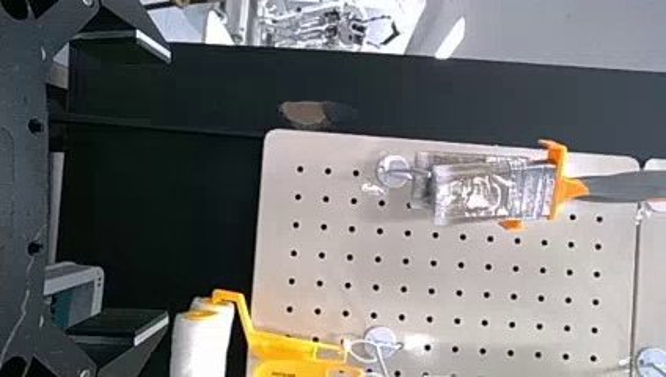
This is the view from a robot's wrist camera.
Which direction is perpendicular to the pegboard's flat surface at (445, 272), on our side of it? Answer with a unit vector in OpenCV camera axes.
[0.00, -0.03, -1.00]
